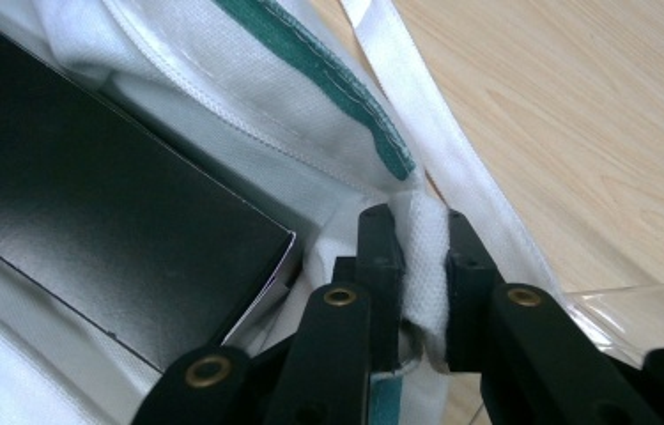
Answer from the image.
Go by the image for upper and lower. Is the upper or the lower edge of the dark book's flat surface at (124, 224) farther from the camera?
upper

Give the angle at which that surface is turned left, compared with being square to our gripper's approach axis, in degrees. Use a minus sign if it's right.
-7

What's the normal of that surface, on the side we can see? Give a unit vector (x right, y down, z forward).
x=0.01, y=-0.26, z=-0.97

